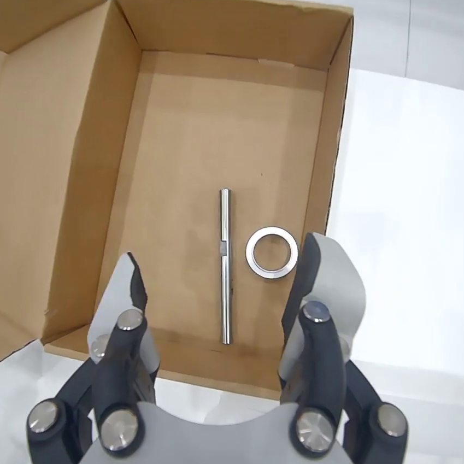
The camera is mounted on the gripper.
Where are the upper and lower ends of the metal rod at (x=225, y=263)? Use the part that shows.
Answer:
(x=224, y=188) and (x=227, y=344)
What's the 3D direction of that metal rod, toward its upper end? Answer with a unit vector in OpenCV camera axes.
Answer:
(-0.02, -0.99, 0.10)
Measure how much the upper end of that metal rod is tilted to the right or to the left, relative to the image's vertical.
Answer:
left by 1 degree
